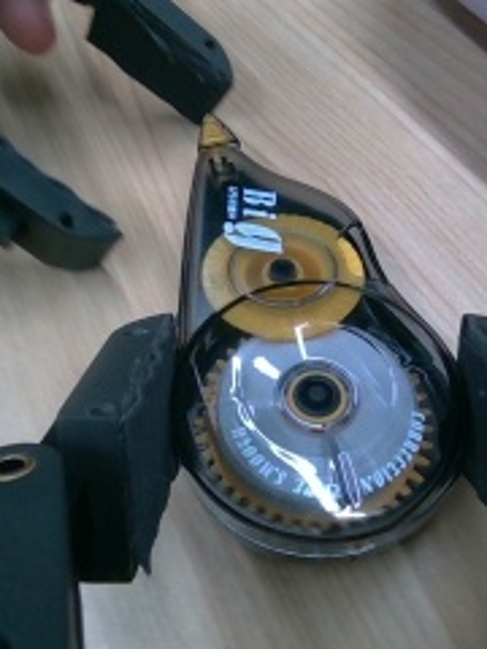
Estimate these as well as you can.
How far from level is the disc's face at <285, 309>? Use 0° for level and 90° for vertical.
7 degrees.
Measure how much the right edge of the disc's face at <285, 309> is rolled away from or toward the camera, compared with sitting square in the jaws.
Toward by 3 degrees.
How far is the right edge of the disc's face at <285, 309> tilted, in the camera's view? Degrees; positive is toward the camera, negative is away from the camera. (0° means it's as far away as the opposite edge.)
2
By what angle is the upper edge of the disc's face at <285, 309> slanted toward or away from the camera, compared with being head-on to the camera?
Away by 36 degrees.
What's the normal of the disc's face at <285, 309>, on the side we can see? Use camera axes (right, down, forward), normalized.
[-0.08, -0.56, -0.82]
